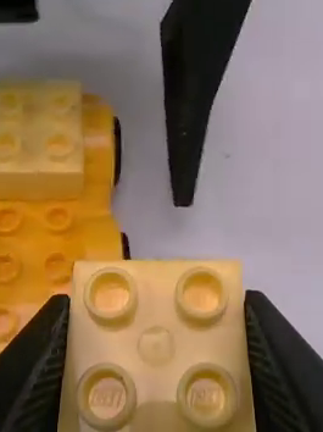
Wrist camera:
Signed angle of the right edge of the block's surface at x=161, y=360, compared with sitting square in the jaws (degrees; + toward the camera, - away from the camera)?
-1
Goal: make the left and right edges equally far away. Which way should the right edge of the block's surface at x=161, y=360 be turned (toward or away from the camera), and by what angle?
turn it toward the camera by 1 degree
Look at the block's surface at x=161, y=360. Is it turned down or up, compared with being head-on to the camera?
up
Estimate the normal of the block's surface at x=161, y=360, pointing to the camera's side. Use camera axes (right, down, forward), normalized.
(0.01, -0.43, -0.90)
